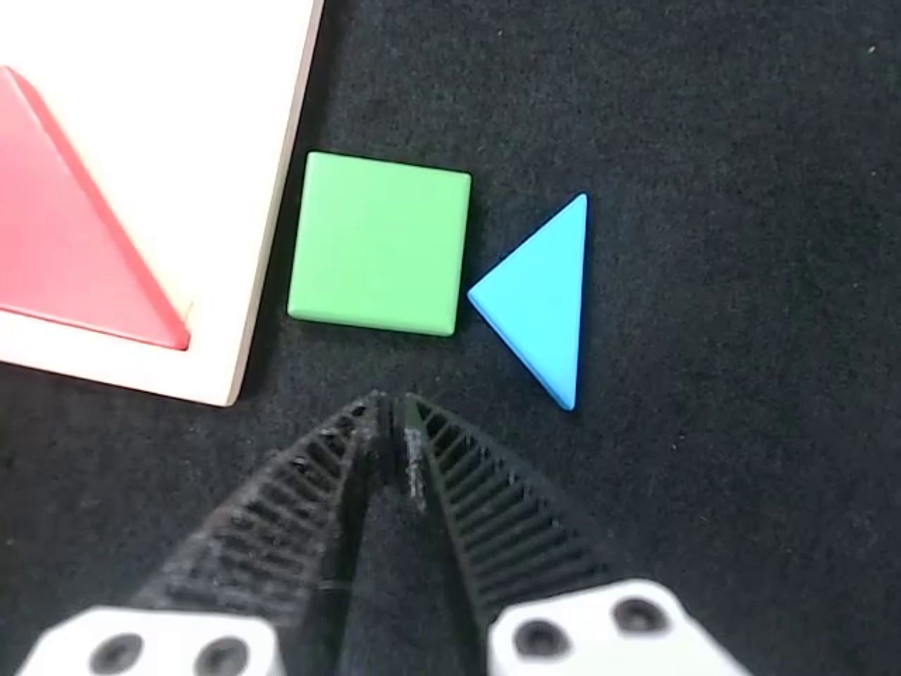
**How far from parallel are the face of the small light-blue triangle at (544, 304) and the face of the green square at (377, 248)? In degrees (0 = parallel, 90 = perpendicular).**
1°

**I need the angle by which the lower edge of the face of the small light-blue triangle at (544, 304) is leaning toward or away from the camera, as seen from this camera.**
toward the camera by 6°

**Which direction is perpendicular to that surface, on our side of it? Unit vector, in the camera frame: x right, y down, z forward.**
[0.06, -0.04, -1.00]

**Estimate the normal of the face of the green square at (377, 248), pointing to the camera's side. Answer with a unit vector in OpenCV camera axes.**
[0.07, -0.04, -1.00]

